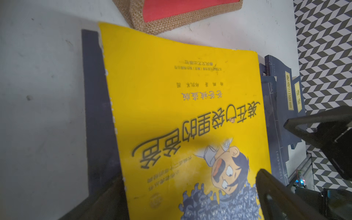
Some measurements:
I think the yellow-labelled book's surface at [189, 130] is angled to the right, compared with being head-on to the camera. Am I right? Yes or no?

yes

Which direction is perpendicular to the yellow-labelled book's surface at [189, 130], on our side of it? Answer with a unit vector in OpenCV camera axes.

x=0.43, y=-0.09, z=-0.90

